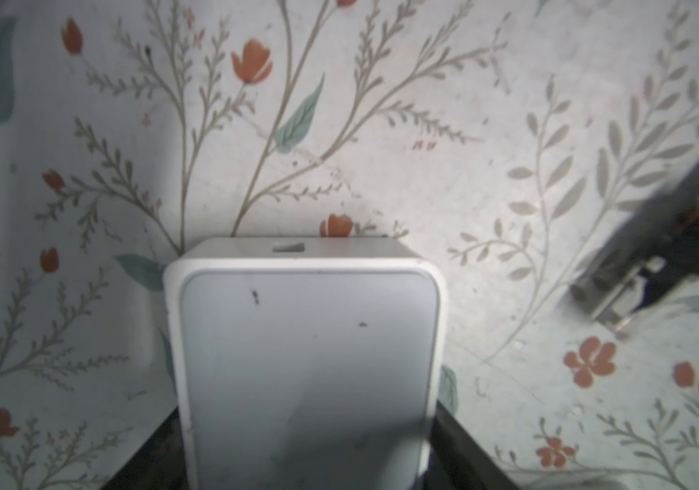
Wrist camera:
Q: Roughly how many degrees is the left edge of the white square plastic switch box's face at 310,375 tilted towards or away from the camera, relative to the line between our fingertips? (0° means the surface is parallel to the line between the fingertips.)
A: 1 degree towards the camera.
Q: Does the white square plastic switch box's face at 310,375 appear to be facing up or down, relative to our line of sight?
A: Down.
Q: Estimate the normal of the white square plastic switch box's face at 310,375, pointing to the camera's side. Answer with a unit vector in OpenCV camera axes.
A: (0.17, 0.25, -0.95)
